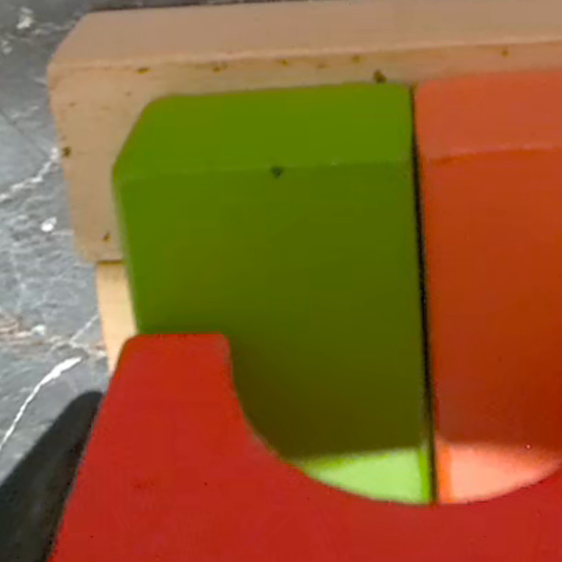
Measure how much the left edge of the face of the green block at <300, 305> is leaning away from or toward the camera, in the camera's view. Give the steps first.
Normal (right, down, forward): (-0.11, 0.51, -0.85)
Result: away from the camera by 6 degrees
